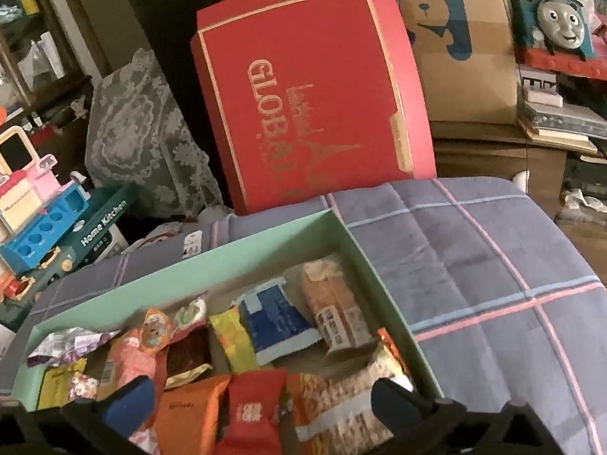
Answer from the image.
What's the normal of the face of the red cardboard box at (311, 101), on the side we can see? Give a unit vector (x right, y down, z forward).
[-0.17, 0.31, -0.94]

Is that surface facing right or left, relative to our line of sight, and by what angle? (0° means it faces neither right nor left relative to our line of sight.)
left by 8°

